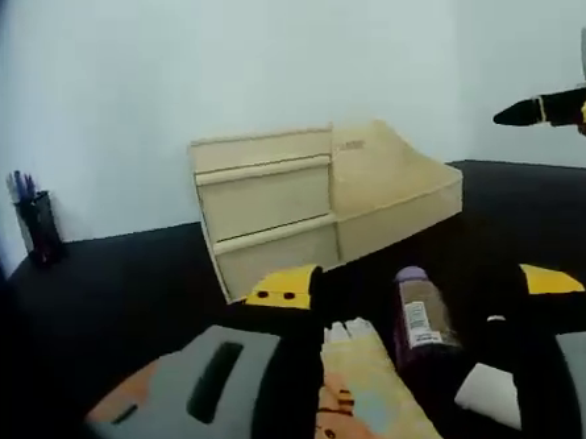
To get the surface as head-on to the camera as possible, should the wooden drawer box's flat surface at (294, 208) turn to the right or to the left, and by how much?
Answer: Turn it left by 22 degrees
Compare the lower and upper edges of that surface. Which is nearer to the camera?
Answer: Upper
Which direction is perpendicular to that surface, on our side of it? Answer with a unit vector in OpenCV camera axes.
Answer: x=0.36, y=0.28, z=-0.89
